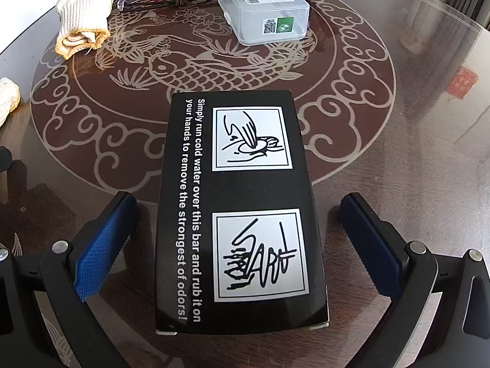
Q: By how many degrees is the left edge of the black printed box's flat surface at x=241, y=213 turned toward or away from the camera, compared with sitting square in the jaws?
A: toward the camera by 1°
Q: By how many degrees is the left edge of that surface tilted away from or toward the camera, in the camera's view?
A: toward the camera by 2°
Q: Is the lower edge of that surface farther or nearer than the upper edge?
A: nearer
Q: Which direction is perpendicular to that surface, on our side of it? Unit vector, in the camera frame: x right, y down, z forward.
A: x=0.05, y=-0.40, z=-0.92
